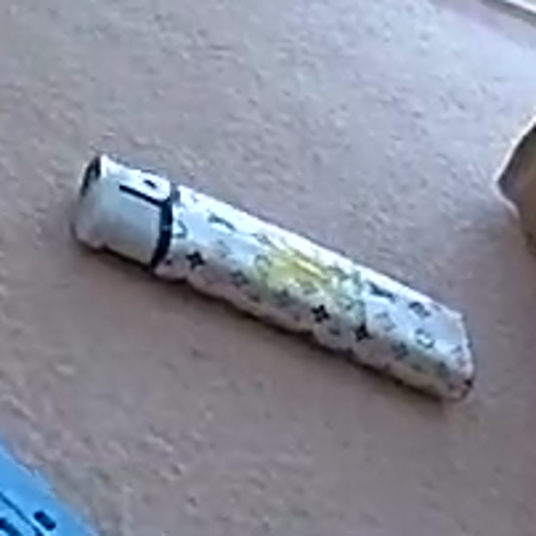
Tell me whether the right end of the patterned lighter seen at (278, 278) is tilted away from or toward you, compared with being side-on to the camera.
Away.
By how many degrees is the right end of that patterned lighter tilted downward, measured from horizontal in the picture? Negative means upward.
25
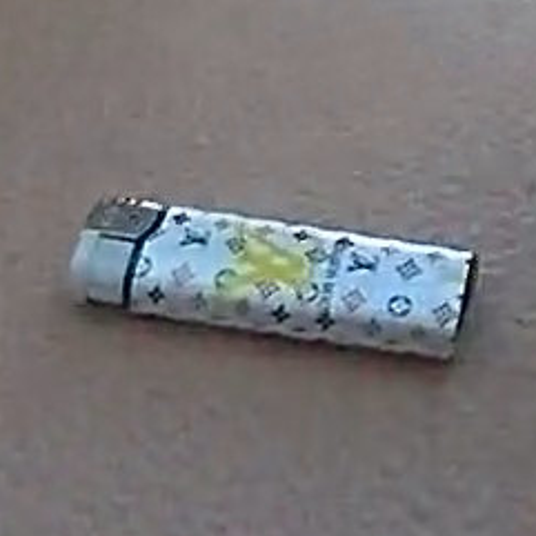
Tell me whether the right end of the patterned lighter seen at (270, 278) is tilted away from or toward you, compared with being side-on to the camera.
Toward.
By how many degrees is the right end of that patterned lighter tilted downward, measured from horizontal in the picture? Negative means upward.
9
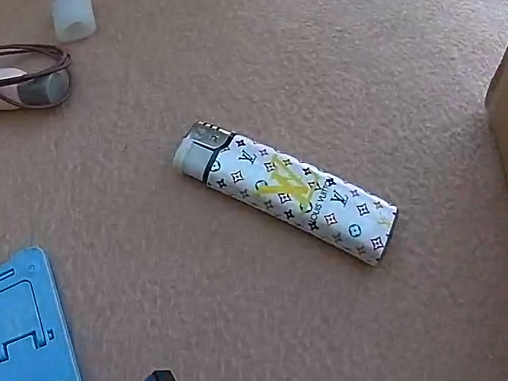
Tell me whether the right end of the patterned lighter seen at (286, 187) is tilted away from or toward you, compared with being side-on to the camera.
Toward.
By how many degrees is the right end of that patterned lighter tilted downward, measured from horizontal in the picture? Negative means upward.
26
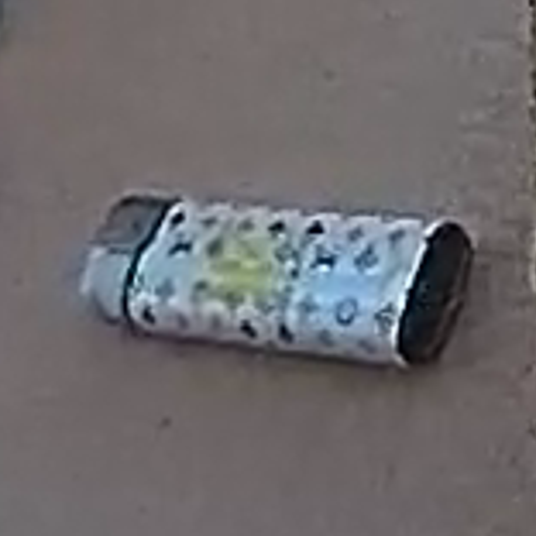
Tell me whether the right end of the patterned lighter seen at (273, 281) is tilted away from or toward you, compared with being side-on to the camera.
Toward.
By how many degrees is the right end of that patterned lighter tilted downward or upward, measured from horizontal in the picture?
5 degrees down.
